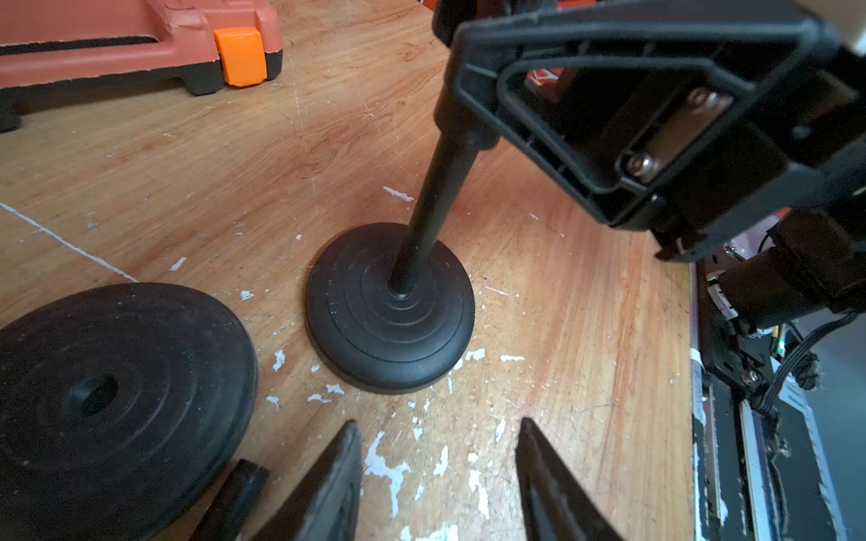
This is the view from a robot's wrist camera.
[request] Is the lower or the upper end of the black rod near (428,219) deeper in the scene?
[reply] The lower end
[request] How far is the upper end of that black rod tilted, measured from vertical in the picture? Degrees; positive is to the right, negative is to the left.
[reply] 23
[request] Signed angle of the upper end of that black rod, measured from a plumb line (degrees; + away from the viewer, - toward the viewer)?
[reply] 0
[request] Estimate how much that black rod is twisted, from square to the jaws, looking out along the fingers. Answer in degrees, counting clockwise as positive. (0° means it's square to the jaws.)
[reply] 21
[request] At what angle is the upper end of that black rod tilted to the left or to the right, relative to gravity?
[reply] 1° to the right
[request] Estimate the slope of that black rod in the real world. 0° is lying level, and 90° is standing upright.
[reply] 89°
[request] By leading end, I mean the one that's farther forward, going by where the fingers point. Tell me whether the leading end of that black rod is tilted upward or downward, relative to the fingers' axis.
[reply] Downward
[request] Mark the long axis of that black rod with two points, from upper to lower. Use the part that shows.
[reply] (462,140) and (396,293)
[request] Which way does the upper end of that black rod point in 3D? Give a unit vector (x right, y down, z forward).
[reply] [0.30, -0.51, -0.81]
